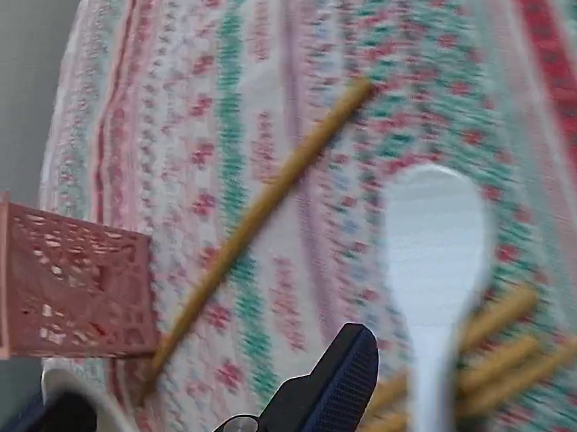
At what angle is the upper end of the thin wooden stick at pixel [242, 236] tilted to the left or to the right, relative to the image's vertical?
right by 36 degrees
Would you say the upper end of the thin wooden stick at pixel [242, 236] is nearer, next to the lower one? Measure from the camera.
yes
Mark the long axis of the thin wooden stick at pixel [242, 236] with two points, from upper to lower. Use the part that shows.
[368, 81] and [136, 402]
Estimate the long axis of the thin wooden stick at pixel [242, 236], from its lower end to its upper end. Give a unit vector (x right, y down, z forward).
(0.59, -0.71, -0.38)
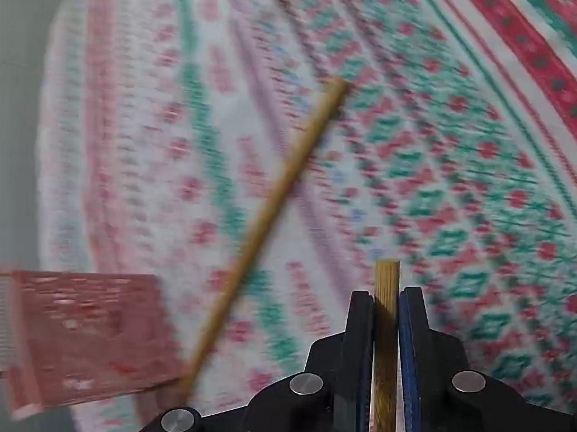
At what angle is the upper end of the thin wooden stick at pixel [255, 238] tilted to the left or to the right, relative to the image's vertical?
right by 27 degrees
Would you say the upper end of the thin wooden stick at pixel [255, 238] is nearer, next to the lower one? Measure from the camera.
yes
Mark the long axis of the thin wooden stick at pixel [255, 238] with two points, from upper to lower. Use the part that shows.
[343, 79] and [179, 401]
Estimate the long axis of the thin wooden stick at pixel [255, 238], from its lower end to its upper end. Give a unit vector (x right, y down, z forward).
(0.46, -0.84, -0.28)
